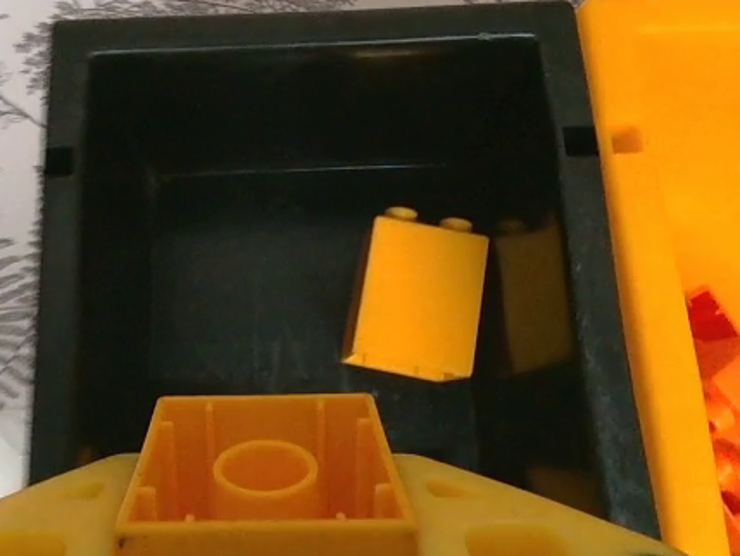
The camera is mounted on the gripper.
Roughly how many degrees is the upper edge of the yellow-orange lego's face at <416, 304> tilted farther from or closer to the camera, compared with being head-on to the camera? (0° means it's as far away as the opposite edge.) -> 8 degrees farther from the camera.
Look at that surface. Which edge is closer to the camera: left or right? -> The left edge.
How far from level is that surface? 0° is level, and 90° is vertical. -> 2 degrees.
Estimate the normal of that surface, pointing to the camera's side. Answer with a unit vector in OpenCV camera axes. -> x=0.15, y=-0.17, z=-0.97
